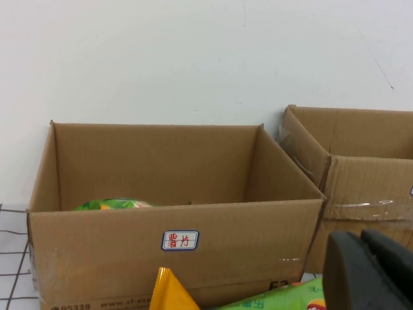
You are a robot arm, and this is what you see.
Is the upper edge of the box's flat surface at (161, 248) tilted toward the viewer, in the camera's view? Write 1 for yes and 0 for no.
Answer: 1
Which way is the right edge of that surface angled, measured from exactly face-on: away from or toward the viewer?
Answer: Away.
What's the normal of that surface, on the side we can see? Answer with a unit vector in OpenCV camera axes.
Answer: x=0.25, y=0.47, z=-0.84
